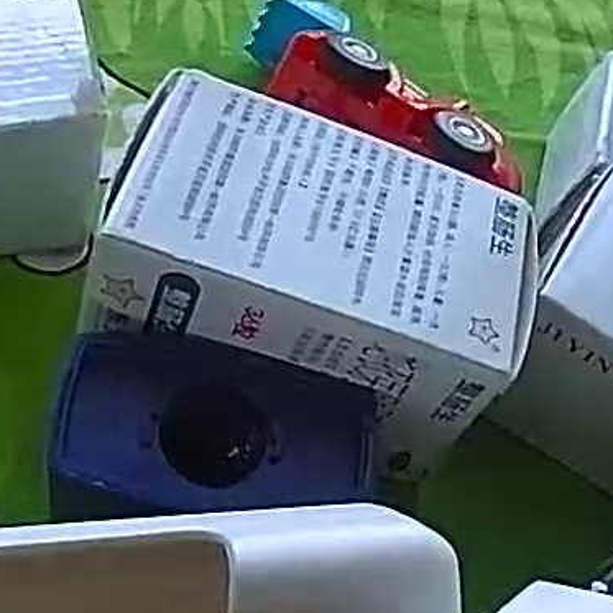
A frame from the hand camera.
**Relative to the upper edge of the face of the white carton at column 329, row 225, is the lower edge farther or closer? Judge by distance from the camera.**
closer

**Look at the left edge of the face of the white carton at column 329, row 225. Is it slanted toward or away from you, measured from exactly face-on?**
toward

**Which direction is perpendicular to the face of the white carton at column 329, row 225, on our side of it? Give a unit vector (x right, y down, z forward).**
x=0.29, y=-0.54, z=-0.79

